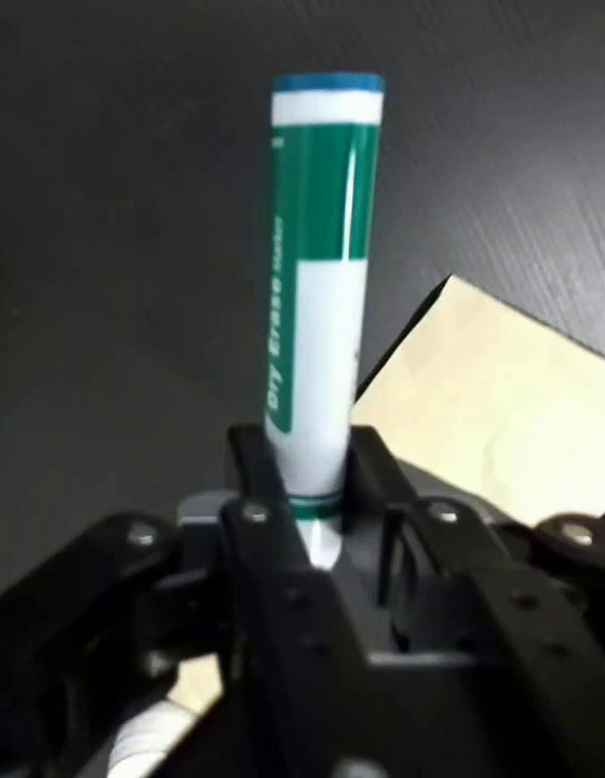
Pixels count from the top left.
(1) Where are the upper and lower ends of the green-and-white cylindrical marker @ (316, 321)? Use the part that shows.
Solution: (327, 74) and (306, 553)
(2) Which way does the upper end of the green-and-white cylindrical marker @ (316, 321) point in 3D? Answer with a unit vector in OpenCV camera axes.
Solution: [0.03, -0.92, -0.40]
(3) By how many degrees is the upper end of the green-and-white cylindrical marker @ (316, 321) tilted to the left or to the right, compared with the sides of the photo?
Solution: to the right by 2°
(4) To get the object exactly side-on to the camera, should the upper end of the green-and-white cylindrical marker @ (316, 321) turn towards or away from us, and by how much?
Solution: turn it away from us by 20°
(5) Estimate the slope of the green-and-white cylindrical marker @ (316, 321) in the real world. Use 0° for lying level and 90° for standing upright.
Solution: 5°
